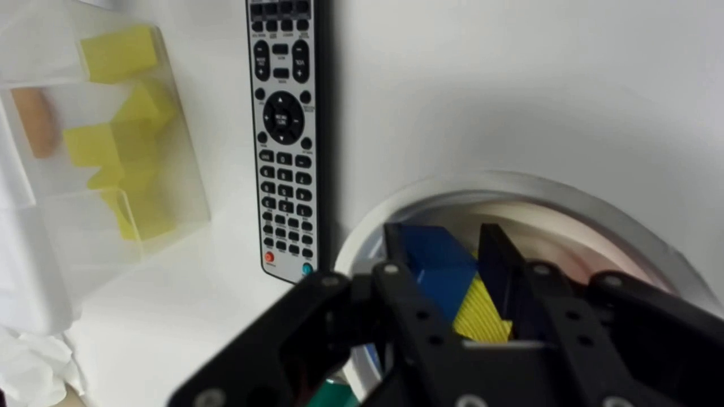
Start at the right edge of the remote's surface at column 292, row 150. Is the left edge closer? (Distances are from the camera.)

No

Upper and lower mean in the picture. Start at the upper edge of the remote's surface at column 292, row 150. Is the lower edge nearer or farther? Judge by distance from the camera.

Farther

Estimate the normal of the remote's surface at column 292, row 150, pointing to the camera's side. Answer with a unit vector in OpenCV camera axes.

[-0.50, 0.26, -0.82]

